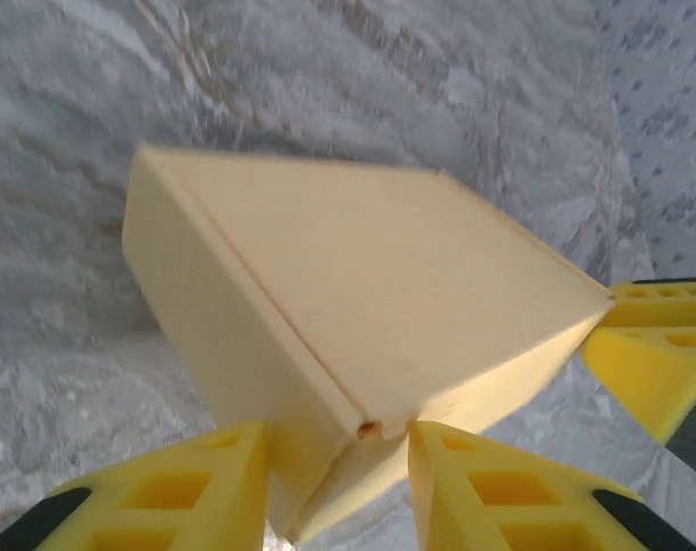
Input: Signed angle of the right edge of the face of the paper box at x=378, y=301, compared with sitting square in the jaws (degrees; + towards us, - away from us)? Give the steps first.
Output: Normal (right, down, forward): x=0.41, y=-0.74, z=-0.54
Line between the fingertips: x=1.00, y=0.00, z=0.02
Result: -24
